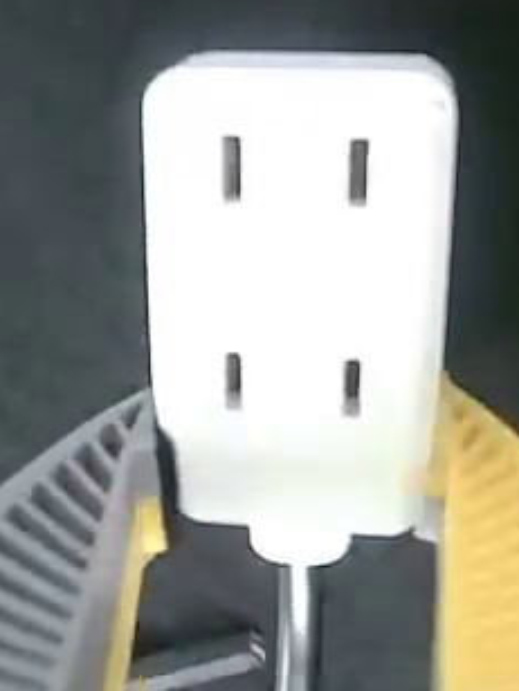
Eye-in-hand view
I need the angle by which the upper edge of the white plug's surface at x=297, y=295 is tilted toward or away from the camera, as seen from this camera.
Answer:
18° toward the camera
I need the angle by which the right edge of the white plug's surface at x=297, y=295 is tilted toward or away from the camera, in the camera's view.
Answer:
8° toward the camera
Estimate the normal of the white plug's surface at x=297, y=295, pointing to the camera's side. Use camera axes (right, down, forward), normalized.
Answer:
x=-0.17, y=0.35, z=-0.92
